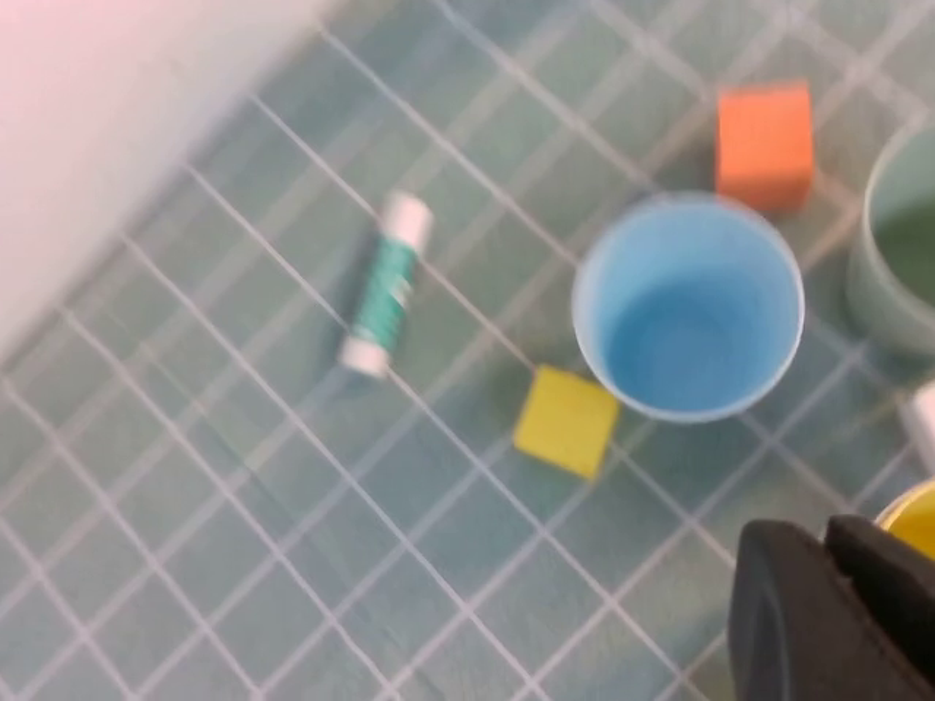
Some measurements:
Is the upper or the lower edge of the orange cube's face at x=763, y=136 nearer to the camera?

lower

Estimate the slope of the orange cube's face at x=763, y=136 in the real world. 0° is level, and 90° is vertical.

3 degrees

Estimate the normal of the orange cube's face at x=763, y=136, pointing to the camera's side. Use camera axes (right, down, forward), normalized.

(-0.17, -0.26, -0.95)

